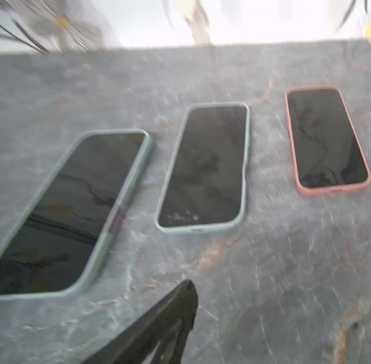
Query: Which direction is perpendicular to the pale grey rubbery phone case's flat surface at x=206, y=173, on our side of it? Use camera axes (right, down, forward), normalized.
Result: x=-0.38, y=-0.55, z=-0.75
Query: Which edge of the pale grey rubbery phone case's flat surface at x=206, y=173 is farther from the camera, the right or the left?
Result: The left edge
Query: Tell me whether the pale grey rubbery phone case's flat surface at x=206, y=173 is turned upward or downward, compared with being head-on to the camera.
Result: Upward
